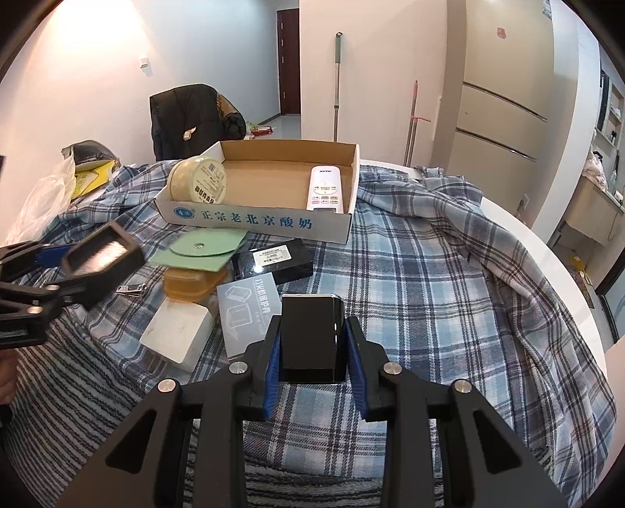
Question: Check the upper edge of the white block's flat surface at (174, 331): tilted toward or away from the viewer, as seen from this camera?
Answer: away

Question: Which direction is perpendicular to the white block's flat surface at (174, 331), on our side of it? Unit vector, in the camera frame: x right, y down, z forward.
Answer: [0.02, -0.72, -0.70]

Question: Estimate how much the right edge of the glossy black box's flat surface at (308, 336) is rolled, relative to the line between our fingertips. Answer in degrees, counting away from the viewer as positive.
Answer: 0

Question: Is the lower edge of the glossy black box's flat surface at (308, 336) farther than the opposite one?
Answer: no

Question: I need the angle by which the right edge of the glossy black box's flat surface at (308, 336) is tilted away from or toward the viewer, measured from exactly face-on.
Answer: 1 degree toward

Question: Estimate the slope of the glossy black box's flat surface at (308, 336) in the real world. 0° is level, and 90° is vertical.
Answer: 13 degrees

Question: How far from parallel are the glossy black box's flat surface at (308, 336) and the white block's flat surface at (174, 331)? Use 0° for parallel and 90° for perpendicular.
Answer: 13 degrees

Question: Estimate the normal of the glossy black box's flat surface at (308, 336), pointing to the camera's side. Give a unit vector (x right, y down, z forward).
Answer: [0.00, -0.54, -0.84]

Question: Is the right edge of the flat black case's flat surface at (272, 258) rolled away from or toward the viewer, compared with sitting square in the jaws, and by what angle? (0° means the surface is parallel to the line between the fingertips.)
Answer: 0 degrees

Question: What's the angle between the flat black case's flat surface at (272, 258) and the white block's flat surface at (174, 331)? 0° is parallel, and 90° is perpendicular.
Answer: 0 degrees

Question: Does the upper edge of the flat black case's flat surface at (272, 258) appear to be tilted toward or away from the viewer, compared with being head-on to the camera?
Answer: away

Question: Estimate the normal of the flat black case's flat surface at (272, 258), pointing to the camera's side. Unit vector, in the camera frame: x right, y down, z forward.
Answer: [0.01, -0.71, -0.70]

